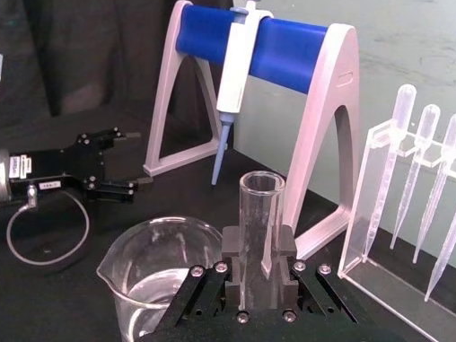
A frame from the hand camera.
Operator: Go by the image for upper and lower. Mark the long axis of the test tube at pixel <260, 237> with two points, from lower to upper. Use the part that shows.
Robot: <259, 310> and <262, 171>
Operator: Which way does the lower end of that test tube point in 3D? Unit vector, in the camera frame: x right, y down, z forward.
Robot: (-0.01, 0.96, 0.28)
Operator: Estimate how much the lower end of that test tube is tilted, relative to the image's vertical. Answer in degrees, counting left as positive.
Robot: 1
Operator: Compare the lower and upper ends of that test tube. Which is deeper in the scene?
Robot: lower
